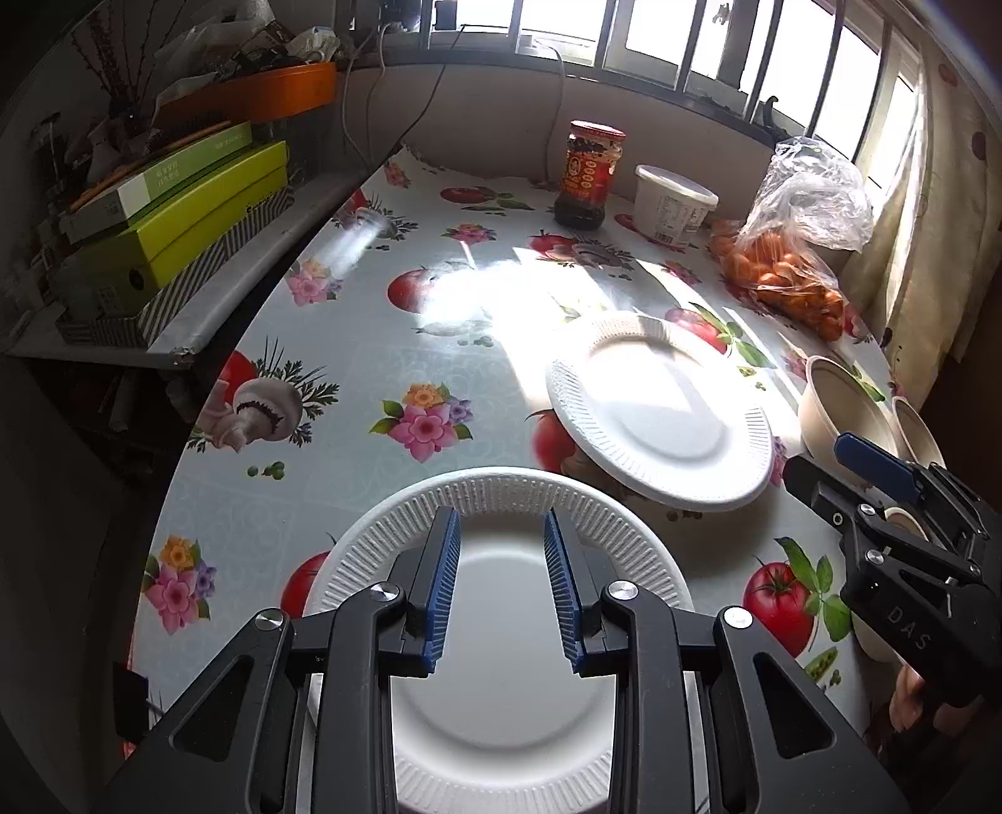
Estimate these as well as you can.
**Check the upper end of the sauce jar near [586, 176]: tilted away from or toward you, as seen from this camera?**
Toward me

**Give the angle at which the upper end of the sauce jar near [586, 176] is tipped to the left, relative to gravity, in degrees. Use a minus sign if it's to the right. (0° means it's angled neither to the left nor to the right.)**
1

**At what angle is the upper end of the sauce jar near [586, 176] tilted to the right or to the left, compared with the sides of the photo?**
11 degrees to the right

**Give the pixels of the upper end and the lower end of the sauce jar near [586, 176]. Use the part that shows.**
[597, 123] and [575, 229]

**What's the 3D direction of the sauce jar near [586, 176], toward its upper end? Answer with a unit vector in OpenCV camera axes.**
[0.09, -0.65, -0.76]

